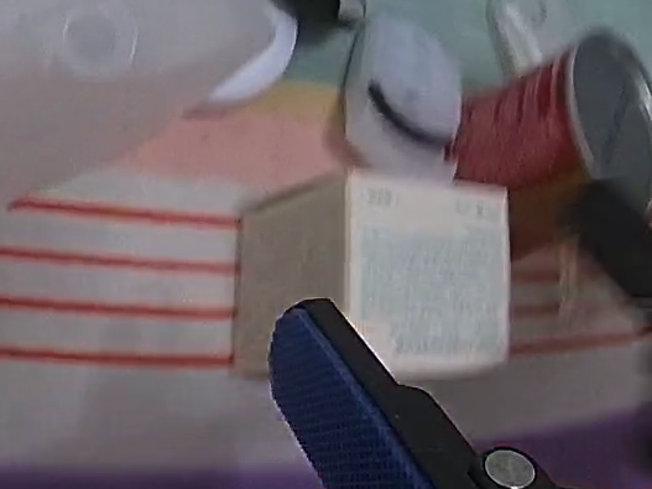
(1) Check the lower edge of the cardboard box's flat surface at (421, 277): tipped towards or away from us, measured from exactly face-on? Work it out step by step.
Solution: Normal (right, down, forward): x=0.55, y=-0.15, z=-0.82
Result: towards
